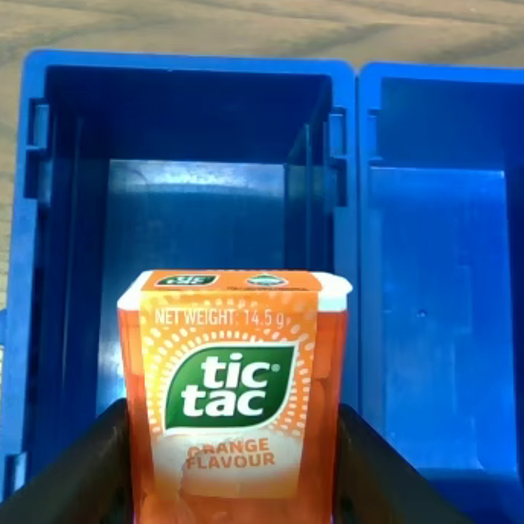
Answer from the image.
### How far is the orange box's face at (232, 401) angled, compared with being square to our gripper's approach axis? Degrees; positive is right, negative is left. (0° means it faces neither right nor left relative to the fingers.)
3

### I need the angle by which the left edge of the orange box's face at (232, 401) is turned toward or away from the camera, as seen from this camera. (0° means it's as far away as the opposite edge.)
0°

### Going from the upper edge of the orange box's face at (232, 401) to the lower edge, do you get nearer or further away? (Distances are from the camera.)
further away

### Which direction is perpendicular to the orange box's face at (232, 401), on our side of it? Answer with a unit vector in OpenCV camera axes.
[0.07, 0.20, -0.98]

